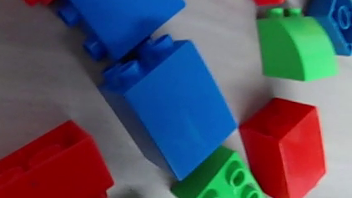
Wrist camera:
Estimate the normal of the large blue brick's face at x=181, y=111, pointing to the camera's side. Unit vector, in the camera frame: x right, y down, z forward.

[0.48, 0.09, -0.87]

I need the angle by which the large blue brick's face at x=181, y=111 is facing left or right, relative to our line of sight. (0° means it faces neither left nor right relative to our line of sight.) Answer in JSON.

{"direction": "right", "degrees": 30}

